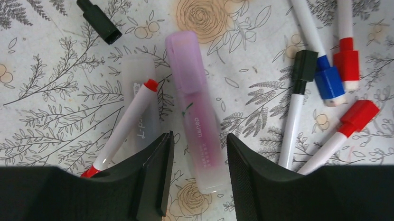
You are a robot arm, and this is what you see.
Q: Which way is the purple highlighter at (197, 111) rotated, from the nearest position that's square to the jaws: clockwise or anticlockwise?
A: Anticlockwise
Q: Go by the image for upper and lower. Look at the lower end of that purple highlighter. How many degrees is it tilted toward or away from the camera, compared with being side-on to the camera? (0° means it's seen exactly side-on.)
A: Away by 8 degrees
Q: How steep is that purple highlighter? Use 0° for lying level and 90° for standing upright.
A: 5 degrees
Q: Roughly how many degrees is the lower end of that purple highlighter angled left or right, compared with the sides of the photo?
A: Right by 11 degrees
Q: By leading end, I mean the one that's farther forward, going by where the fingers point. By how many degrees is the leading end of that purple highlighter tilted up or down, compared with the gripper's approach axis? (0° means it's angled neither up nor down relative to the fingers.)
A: Up by 46 degrees
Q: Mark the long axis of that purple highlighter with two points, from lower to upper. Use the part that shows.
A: (213, 192) and (181, 31)
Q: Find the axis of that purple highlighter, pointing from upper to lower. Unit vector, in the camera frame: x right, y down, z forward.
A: (0.20, 0.97, 0.11)
